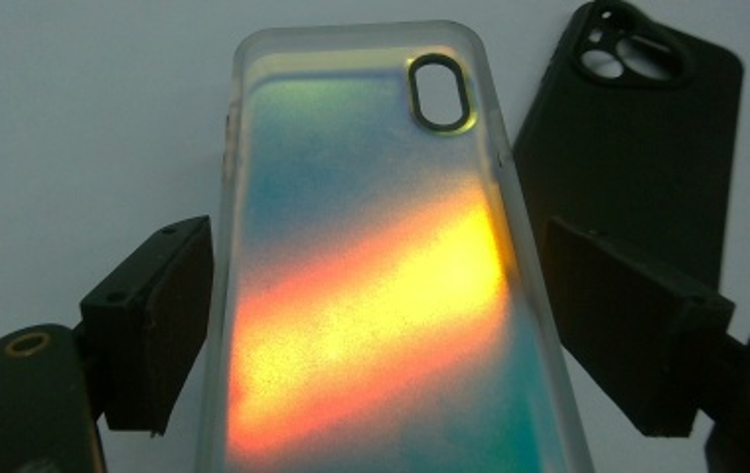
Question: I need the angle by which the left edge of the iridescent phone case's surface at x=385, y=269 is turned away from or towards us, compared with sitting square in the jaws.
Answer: 1 degree away

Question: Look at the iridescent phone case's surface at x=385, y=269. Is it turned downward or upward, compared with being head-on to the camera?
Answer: up

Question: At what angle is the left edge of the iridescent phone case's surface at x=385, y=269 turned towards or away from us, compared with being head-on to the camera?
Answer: 6 degrees towards

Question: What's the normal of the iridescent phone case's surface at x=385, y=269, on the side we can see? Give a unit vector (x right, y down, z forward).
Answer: [0.07, -0.43, -0.90]

